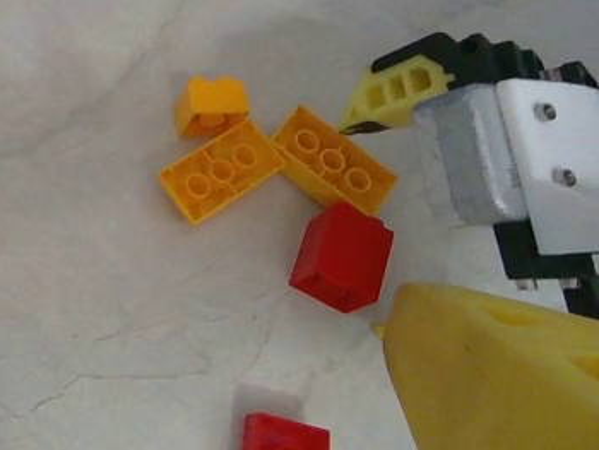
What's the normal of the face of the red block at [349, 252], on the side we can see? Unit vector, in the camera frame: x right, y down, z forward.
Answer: (0.41, -0.28, -0.87)
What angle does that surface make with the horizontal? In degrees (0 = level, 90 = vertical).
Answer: 2°.
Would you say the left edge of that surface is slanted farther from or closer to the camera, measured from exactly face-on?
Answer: Closer.
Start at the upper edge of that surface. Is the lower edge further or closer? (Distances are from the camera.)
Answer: Closer.
